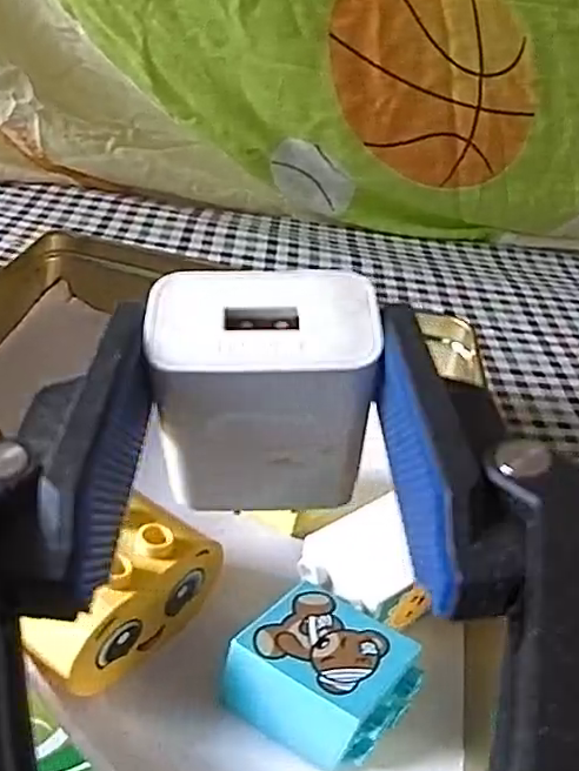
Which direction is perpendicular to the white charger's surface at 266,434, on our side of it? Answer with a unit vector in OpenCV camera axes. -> (0.05, 0.80, -0.60)
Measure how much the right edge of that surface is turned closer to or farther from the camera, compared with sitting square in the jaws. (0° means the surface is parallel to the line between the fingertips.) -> 1° farther.
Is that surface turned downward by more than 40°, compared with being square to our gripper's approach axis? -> No.
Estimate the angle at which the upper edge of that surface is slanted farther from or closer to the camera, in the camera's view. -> 57° closer.
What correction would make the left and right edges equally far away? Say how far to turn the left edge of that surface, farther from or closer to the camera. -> Turn it 3° farther from the camera.
